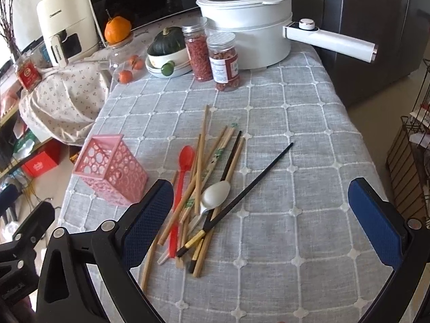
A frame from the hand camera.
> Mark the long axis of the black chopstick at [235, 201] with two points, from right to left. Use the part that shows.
[293, 142] and [176, 255]
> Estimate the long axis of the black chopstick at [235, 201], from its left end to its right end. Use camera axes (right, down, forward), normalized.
[0.73, -0.62, 0.28]
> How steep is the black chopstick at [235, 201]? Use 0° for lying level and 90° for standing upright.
4°.
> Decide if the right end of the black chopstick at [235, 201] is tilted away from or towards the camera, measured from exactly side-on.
Away.
